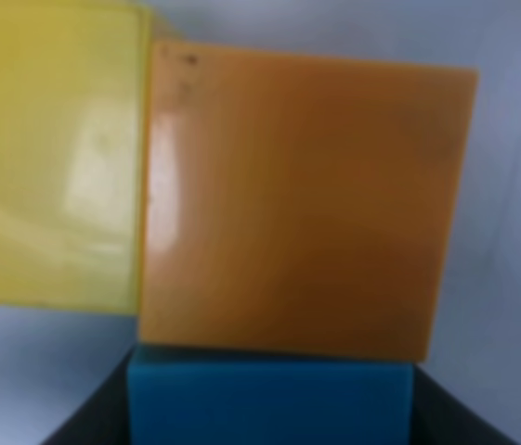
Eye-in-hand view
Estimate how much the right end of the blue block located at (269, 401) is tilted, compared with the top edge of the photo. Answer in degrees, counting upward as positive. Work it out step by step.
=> Ends: right (415, 402); left (127, 401)
Result: 0
